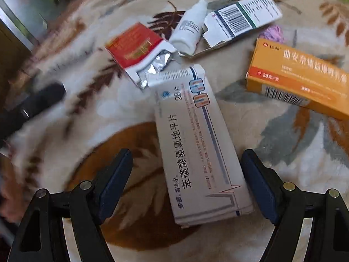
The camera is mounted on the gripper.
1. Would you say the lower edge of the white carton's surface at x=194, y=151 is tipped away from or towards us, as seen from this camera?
Towards
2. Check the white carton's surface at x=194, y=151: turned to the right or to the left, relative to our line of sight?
Left
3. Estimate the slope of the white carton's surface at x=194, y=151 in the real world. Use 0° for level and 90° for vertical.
3°
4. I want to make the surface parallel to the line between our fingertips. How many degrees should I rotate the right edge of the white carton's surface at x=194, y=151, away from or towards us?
Turn it 11° away from us
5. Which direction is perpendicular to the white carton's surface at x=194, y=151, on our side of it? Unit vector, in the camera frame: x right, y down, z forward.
x=-0.24, y=-0.37, z=-0.90
